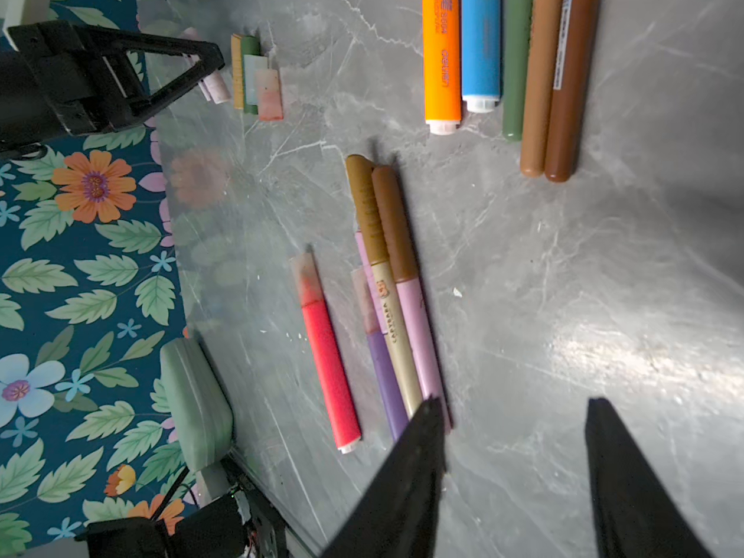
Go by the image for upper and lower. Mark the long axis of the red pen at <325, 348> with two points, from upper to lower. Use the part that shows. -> <300, 254> and <351, 450>
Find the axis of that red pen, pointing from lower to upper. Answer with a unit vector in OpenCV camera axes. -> x=-0.31, y=-0.94, z=0.11
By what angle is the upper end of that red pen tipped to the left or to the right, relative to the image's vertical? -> to the left by 14 degrees
